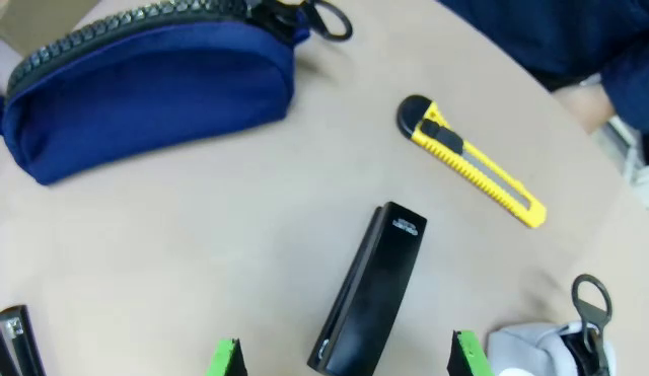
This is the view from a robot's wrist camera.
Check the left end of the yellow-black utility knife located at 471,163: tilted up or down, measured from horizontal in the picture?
Up.
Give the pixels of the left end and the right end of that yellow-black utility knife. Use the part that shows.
397,108 and 542,223
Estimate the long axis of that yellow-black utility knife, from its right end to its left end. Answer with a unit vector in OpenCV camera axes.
[-0.84, -0.55, -0.01]
